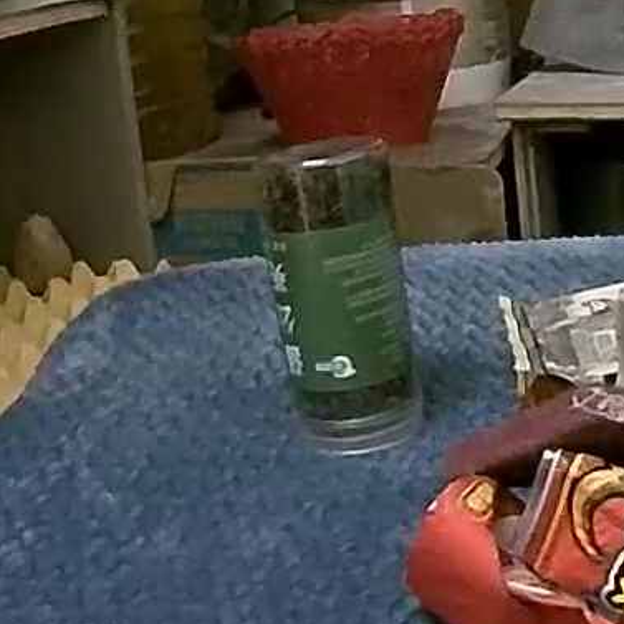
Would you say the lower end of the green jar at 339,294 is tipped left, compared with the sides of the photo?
no
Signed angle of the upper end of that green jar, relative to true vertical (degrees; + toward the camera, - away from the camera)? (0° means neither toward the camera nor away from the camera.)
-6
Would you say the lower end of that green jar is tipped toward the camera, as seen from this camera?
no
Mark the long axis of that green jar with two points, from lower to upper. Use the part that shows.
367,444 and 314,143
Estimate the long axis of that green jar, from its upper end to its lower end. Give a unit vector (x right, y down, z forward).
x=0.19, y=0.95, z=0.25
